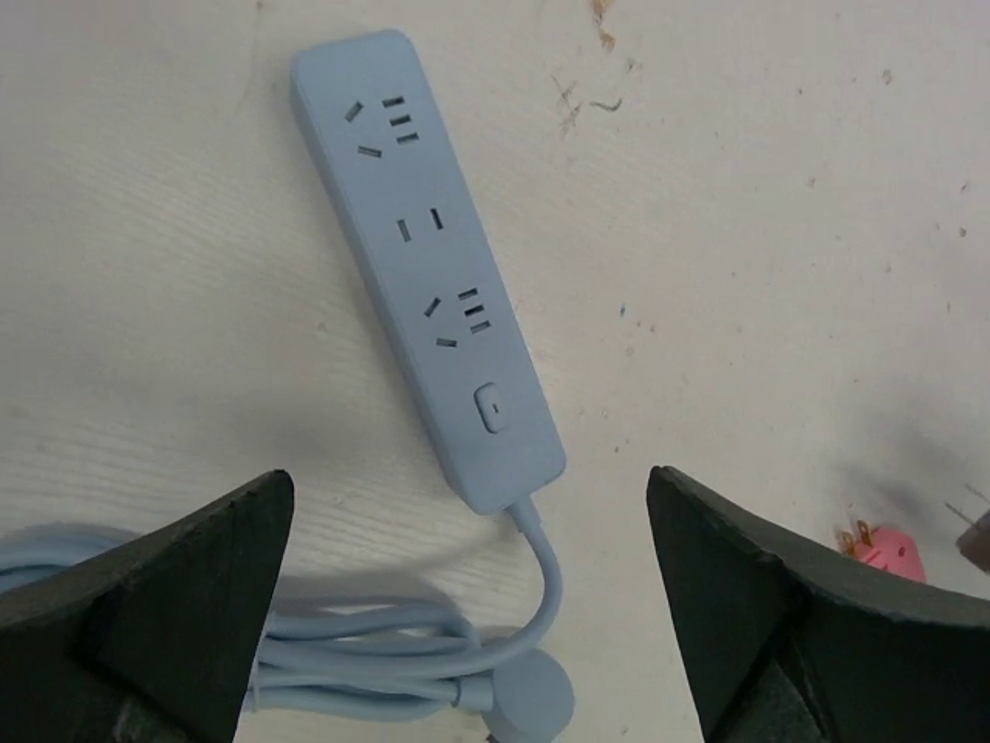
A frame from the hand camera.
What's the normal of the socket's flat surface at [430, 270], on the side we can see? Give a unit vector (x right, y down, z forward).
(0.37, 0.04, -0.93)

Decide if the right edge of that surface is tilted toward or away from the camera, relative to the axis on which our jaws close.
Away.

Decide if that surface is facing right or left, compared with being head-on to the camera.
Right.

